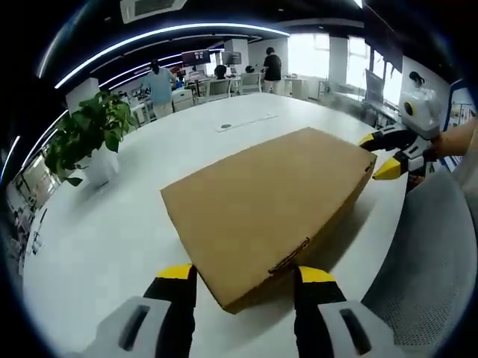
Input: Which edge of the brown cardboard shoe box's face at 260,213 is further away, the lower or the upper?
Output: The upper edge.
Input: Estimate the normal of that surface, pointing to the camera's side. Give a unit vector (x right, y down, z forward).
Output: (-0.12, -0.78, -0.62)
